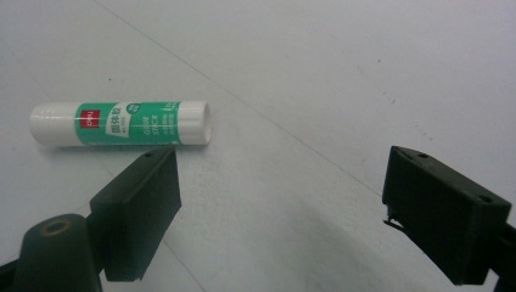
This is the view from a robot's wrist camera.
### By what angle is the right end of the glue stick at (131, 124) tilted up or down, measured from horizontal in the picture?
0°

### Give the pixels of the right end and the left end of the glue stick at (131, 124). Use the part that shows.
(210, 124) and (29, 124)

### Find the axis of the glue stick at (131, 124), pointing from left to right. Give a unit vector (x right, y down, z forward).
(1.00, 0.00, 0.01)

